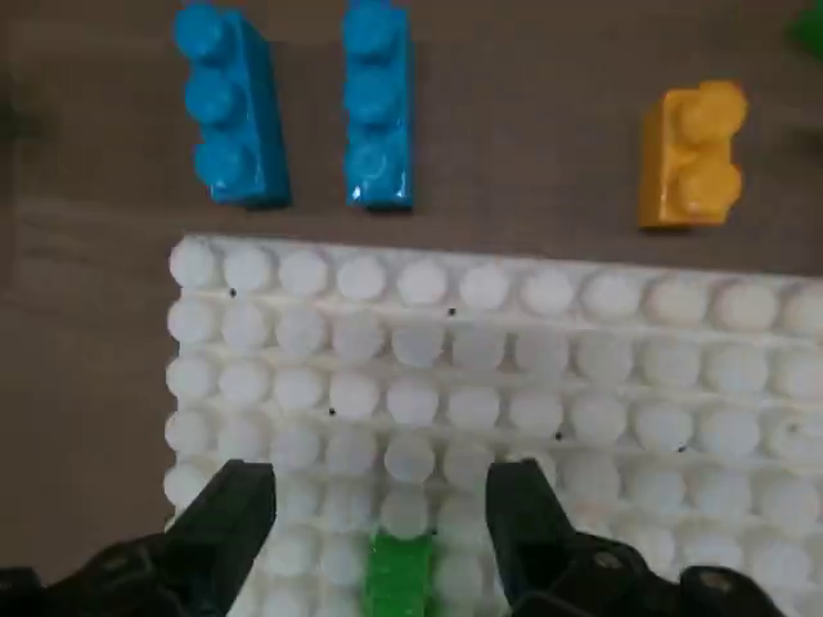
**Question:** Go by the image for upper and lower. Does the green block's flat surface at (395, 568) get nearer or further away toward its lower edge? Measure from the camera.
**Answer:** Nearer.

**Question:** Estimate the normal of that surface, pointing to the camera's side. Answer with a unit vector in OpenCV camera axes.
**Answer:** [0.02, -0.95, -0.30]

